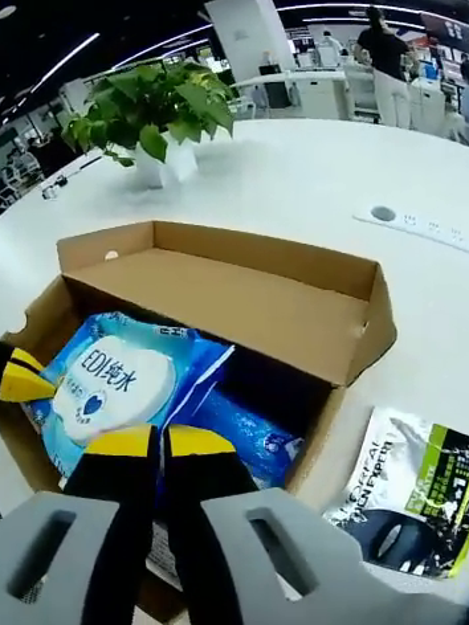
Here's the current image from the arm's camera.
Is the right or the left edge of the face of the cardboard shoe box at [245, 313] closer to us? Left.
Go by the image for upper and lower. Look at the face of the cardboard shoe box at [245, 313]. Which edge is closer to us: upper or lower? Lower.
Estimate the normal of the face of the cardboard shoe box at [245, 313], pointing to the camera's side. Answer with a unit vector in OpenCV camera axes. x=0.09, y=-0.90, z=-0.43
